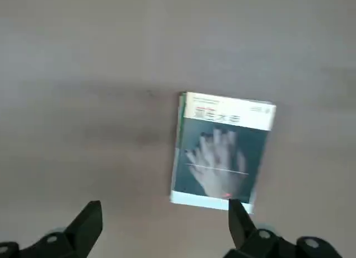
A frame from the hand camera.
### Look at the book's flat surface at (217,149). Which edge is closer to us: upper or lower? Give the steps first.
Normal (right, down, forward): (-0.09, 0.25, -0.96)
Result: Upper

